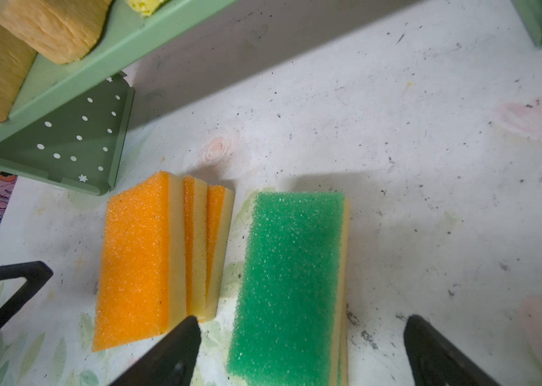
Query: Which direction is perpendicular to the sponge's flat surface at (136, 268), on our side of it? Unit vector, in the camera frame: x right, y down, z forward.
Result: x=-0.49, y=-0.30, z=-0.82
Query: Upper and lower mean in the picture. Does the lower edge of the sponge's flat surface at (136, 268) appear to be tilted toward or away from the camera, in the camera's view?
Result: toward
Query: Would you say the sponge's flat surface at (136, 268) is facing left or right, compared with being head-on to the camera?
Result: left
